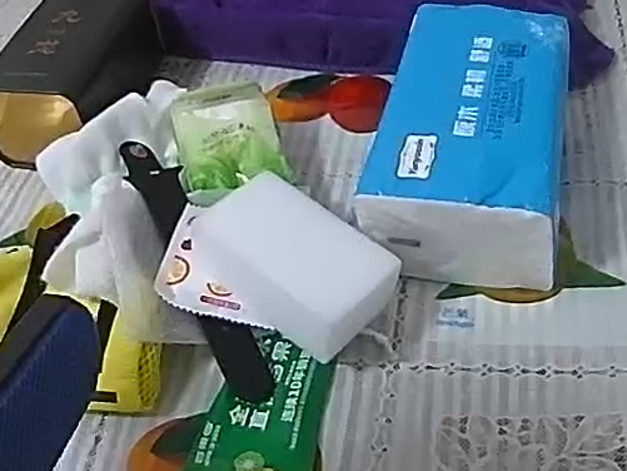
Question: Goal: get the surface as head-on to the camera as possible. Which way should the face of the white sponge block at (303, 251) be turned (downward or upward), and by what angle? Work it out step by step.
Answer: Normal (right, down, forward): (0.03, -0.62, -0.79)
Result: Turn it down by 37°.

